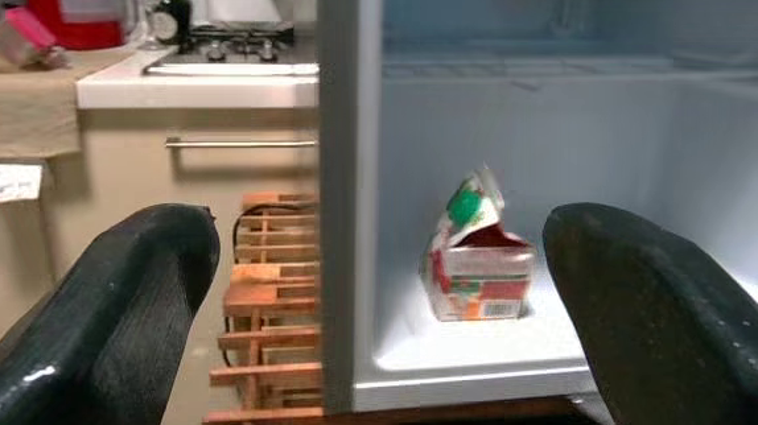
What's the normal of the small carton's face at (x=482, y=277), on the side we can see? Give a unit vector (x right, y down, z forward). [0.12, 0.50, -0.86]
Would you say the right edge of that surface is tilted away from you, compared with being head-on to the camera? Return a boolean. true
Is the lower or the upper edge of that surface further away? the lower edge
